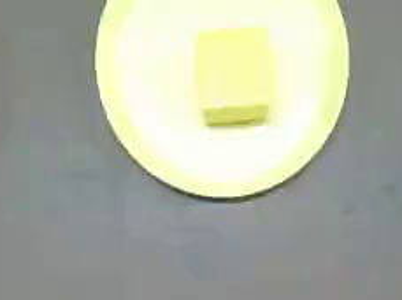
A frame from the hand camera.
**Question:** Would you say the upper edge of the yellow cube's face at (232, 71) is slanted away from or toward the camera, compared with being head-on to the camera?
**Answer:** away

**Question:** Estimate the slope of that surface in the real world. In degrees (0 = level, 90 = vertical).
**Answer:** 3°

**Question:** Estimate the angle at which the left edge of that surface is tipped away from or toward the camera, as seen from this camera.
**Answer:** 1° away

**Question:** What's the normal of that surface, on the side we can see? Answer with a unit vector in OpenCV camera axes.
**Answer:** x=-0.06, y=-0.12, z=-0.99

